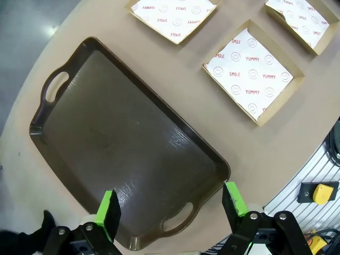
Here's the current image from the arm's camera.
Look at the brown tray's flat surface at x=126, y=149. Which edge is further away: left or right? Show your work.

Normal (right, down, forward): x=-0.18, y=0.07, z=-0.98
Result: left

